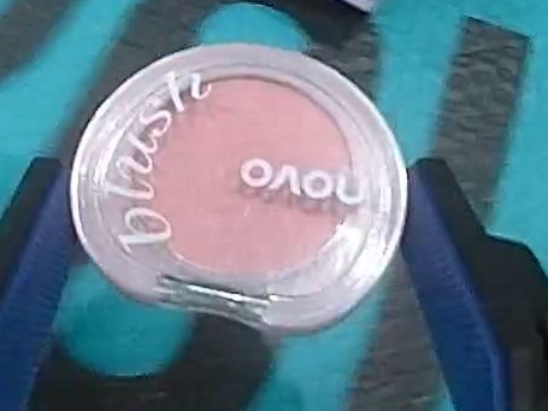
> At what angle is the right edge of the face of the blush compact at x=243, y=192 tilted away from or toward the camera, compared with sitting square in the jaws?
Toward the camera by 1°
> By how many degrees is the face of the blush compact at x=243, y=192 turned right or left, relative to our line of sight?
0°
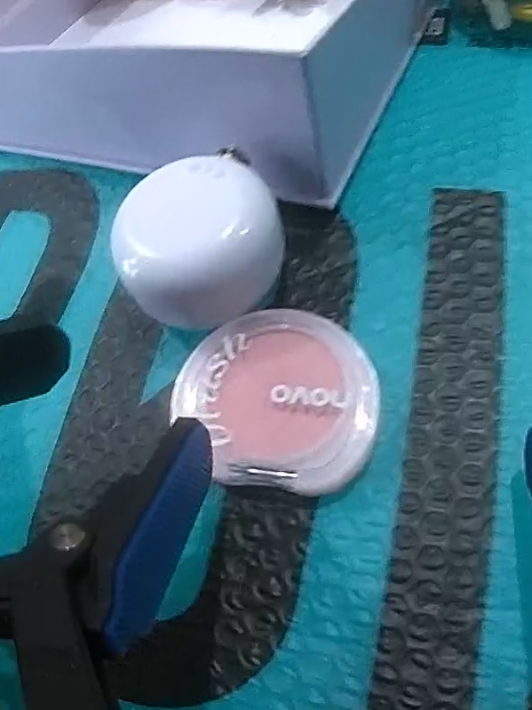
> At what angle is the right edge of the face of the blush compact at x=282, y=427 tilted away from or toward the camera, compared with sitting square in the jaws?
Toward the camera by 4°
